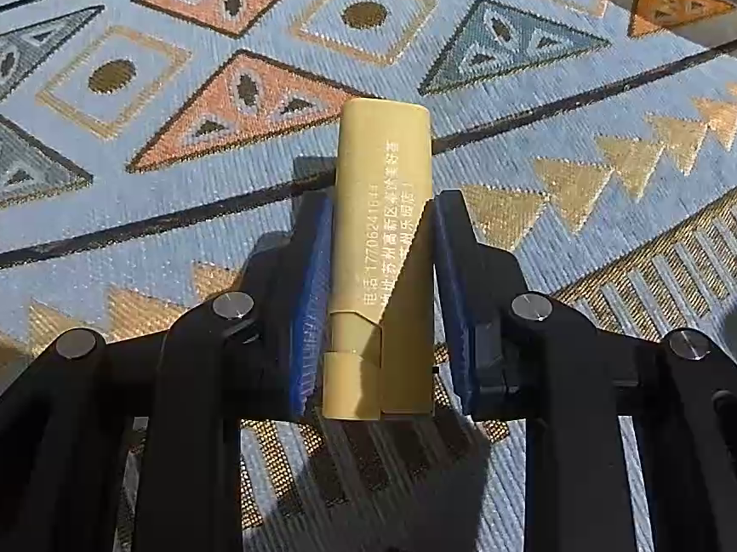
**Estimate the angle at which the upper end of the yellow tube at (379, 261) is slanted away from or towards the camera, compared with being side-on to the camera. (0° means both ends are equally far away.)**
16° away from the camera.

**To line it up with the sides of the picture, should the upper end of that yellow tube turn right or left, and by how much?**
Turn it 2° left.

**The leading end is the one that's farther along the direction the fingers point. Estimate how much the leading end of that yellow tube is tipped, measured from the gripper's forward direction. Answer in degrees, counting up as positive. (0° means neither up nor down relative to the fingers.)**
40

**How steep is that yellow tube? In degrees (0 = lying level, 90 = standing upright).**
8°.

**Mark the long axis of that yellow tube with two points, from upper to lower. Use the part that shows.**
(384, 99) and (374, 421)

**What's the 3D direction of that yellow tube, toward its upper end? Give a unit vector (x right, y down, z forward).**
[0.04, -0.98, 0.22]

